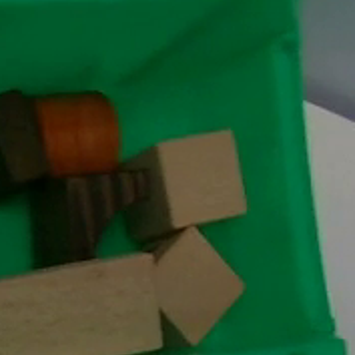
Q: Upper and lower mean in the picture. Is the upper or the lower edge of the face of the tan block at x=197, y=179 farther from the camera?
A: Upper.
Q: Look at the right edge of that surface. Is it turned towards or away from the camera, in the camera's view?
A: Away.
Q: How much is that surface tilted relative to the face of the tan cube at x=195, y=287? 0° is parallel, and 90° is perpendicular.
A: 3°.
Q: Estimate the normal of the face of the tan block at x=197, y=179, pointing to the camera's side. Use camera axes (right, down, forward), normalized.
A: x=0.51, y=-0.22, z=-0.84
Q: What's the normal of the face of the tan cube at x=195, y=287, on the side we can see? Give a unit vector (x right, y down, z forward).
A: x=0.54, y=-0.18, z=-0.82
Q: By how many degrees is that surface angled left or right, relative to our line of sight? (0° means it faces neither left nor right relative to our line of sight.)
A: Right by 35°.
